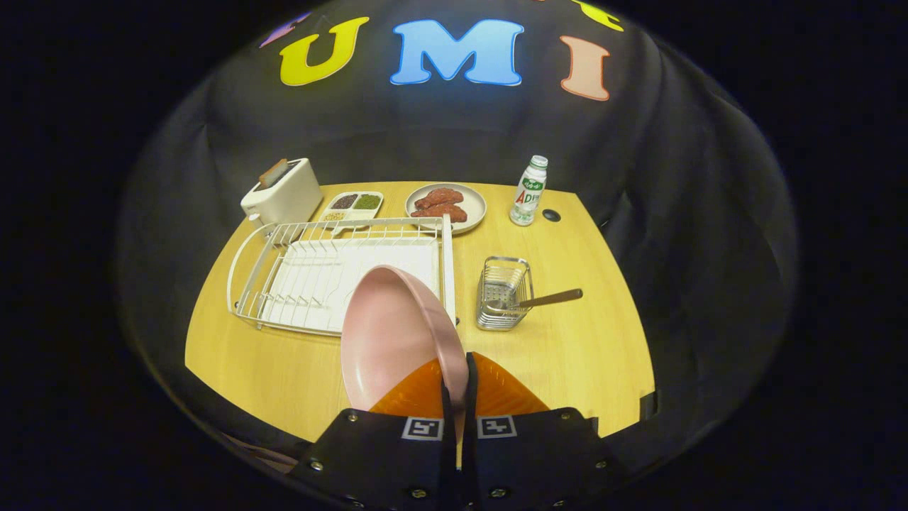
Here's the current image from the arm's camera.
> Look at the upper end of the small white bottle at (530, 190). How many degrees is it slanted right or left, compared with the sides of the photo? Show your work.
Ends: upper (540, 155); lower (518, 224)
Result: 17° right
